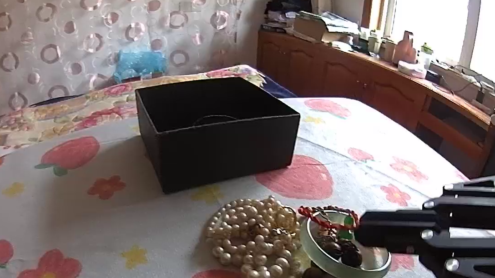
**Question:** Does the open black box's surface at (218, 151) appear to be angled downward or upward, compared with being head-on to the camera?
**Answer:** down

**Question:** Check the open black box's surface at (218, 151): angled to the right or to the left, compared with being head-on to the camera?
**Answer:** right

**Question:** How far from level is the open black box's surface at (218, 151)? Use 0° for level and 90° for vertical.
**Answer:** 89°

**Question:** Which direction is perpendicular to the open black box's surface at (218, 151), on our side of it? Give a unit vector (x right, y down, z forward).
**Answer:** x=0.45, y=0.45, z=-0.77

